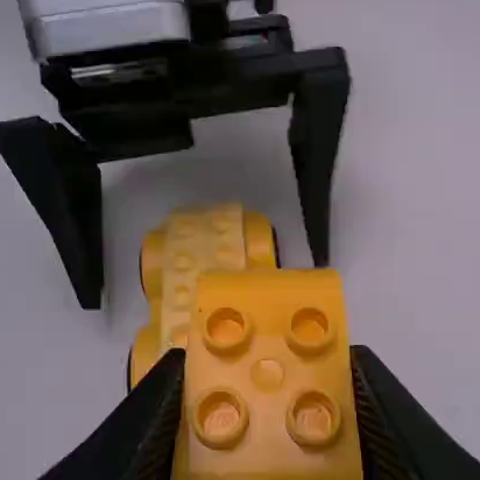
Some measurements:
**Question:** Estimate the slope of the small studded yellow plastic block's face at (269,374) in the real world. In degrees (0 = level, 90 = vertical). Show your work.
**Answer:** Normal (right, down, forward): (-0.10, -0.56, -0.83)
Up: (-0.11, -0.60, -0.79)
Result: 3 deg.

